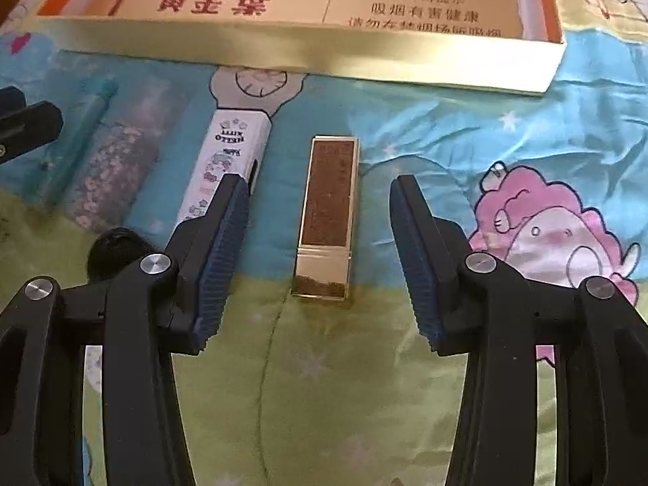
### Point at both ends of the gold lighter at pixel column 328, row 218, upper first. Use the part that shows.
column 335, row 135 and column 320, row 301

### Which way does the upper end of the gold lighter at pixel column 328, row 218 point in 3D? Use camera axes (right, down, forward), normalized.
x=0.09, y=-0.96, z=0.25

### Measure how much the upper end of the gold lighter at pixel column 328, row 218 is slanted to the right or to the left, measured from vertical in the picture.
5° right

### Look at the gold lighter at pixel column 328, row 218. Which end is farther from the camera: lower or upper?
upper

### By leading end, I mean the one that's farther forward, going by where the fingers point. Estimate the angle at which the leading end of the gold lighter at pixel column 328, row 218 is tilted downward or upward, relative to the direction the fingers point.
38° up

